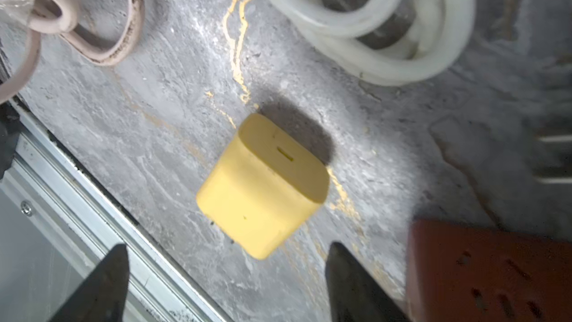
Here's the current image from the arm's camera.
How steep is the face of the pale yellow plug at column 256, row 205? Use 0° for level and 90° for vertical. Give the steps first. Normal (right, down, forward): (-0.22, 0.49, -0.85)
Up: (-0.23, 0.50, -0.84)
Result: 1 deg.
